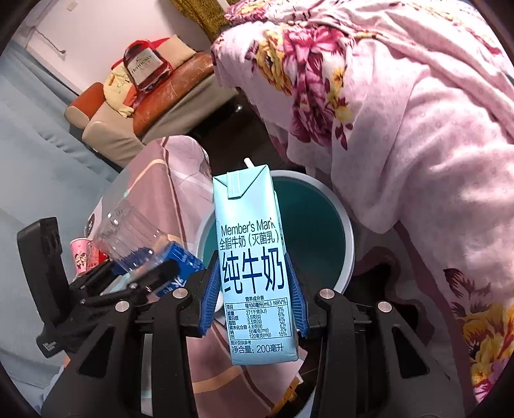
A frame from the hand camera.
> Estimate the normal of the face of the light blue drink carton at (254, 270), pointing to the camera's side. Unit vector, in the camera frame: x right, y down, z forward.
[-0.10, -0.33, -0.94]
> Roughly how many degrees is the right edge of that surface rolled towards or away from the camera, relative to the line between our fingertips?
Towards the camera by 7°.
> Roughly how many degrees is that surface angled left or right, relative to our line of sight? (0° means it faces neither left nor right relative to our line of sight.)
Left by 6°.
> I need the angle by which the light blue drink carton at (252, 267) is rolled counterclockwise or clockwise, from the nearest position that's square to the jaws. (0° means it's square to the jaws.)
Counterclockwise by 7°.
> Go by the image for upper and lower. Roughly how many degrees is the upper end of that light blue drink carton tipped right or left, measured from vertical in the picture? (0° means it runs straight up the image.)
Left by 5°.
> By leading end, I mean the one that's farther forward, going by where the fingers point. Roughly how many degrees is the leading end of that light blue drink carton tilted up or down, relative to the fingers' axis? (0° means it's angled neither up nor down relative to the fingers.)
Up by 55°.
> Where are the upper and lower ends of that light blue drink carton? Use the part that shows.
(243, 166) and (262, 365)
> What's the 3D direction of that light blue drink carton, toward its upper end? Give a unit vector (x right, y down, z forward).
[-0.10, -0.94, 0.34]
